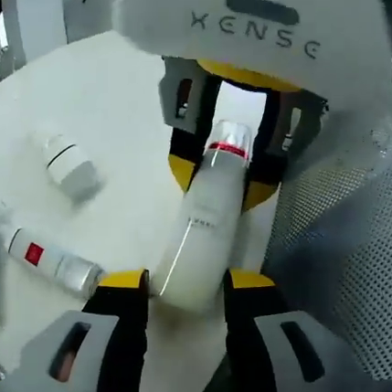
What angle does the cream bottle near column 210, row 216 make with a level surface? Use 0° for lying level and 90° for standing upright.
4 degrees
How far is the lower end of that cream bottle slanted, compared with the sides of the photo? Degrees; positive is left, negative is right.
16
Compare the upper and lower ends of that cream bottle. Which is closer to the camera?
lower
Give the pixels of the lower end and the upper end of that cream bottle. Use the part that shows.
column 181, row 309 and column 233, row 121
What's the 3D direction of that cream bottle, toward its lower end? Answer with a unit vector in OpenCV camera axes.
[-0.27, 0.82, -0.50]
